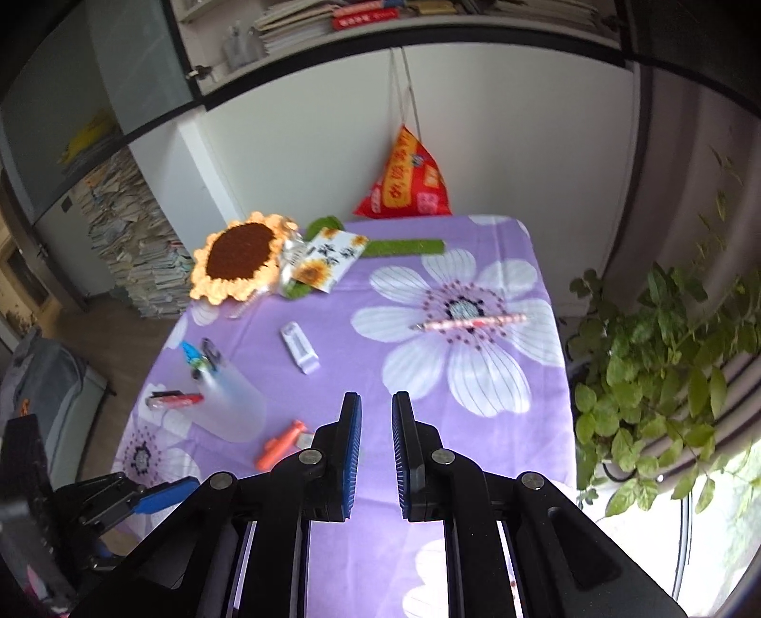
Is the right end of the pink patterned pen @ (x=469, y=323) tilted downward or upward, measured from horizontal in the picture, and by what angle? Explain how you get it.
Ends: right (x=527, y=318); left (x=410, y=328)
Result: Upward by 5 degrees.

